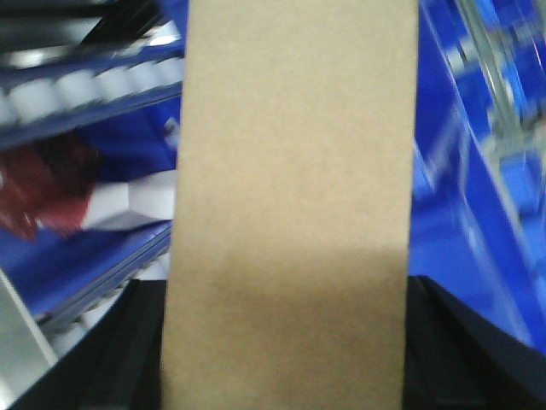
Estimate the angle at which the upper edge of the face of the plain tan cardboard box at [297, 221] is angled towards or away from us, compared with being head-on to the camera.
2 degrees away
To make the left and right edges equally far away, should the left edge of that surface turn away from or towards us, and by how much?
turn it 2 degrees towards us
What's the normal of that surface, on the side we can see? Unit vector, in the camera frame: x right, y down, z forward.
(-0.09, -0.07, -0.99)
